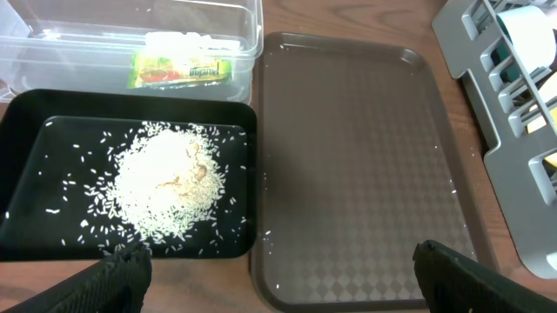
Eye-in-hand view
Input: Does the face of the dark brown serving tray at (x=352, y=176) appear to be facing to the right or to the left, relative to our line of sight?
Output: right
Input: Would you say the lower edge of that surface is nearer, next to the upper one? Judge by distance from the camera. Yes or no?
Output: yes
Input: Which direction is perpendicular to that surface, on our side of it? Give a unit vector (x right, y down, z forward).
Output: [0.15, -0.44, -0.88]
